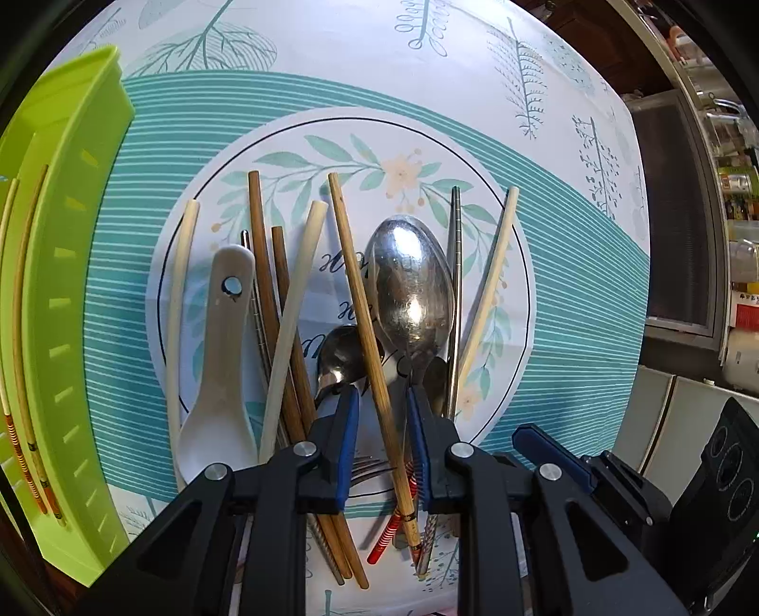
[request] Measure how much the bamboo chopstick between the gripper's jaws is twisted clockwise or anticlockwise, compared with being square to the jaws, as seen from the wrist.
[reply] anticlockwise by 13 deg
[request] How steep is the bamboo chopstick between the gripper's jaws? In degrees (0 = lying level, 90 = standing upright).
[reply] 6 deg
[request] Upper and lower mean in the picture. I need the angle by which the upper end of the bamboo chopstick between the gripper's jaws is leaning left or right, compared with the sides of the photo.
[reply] left by 13 deg
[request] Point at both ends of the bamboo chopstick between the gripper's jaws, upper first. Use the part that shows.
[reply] 332,172 and 419,558
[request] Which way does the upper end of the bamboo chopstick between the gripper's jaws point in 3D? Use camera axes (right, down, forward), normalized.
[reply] x=-0.21, y=-0.98, z=-0.05
